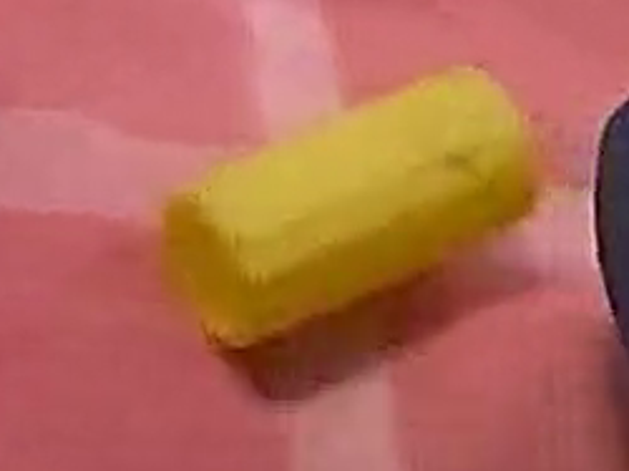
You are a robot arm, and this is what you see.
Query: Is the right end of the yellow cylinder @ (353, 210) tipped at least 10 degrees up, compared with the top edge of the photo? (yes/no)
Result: Yes
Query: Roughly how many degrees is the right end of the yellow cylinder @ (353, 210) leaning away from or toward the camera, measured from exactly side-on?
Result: 24 degrees away from the camera
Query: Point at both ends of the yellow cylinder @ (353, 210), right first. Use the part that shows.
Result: (525, 123) and (179, 293)
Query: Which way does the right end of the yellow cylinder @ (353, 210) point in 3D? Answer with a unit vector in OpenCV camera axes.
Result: [0.83, -0.41, 0.37]
